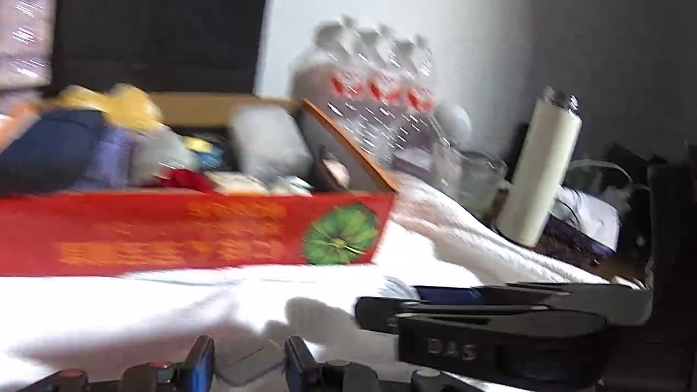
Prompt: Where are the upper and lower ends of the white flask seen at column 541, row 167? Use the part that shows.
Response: column 561, row 91 and column 515, row 242

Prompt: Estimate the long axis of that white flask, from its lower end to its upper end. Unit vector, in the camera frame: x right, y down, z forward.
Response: x=0.22, y=-0.92, z=-0.32

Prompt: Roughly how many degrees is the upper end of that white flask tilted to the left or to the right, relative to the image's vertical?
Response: 17° right.

